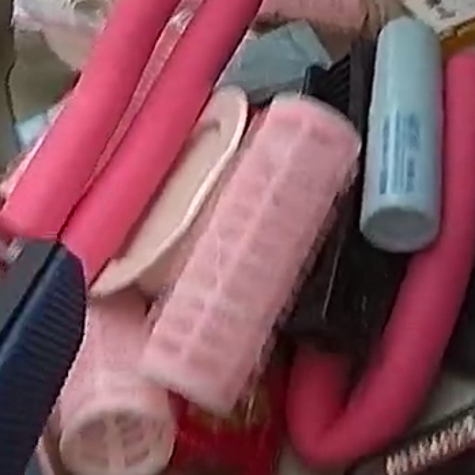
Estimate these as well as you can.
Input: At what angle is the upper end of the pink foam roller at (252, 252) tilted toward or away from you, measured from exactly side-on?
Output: 11° away from me
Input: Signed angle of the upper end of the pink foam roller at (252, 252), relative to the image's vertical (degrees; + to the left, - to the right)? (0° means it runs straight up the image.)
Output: -23
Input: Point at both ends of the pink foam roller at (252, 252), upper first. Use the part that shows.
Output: (315, 100) and (188, 402)
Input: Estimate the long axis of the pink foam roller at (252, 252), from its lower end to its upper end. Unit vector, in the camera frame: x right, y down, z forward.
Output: x=0.39, y=-0.90, z=0.19
